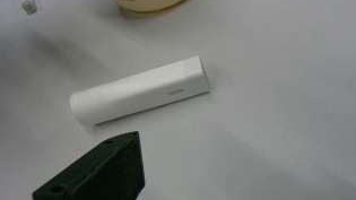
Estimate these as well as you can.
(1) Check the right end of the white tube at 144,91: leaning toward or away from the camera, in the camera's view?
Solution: toward
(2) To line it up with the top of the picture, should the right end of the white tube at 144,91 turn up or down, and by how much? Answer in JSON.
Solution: {"turn": "down", "degrees": 17}
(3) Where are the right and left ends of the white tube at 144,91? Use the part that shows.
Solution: 204,72 and 73,113
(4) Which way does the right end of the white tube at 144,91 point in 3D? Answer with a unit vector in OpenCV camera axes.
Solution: [0.93, -0.30, -0.20]
